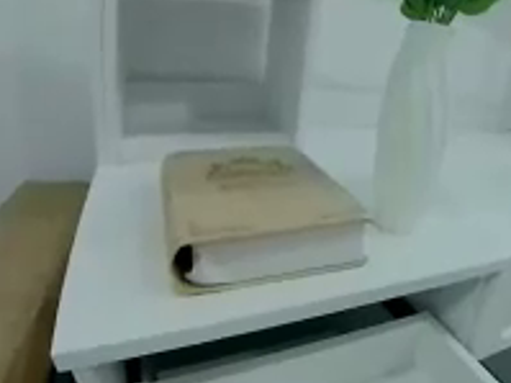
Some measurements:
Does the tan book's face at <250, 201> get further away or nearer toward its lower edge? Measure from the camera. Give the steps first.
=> Normal (right, down, forward): [-0.02, -0.93, -0.38]
Result: Nearer.
